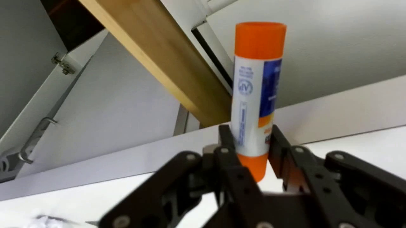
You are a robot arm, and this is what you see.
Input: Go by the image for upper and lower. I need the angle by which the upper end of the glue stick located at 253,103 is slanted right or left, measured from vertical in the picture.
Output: 3° right
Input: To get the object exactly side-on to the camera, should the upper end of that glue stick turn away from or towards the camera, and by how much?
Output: turn it 28° away from the camera
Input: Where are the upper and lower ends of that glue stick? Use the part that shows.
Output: 258,22 and 249,180
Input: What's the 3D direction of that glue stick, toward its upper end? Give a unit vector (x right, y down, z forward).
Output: (-0.05, -0.89, -0.46)
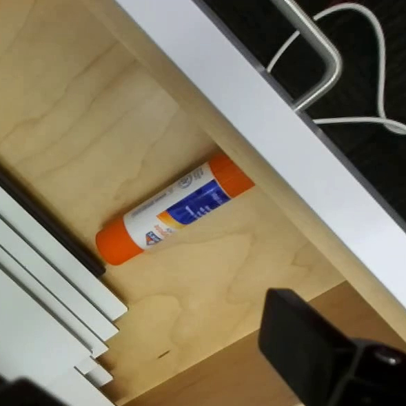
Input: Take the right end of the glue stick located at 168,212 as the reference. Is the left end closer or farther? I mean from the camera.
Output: farther
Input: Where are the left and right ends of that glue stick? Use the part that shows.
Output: 100,254 and 242,166
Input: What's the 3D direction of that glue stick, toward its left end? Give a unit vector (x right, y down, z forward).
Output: (-0.81, 0.51, 0.30)
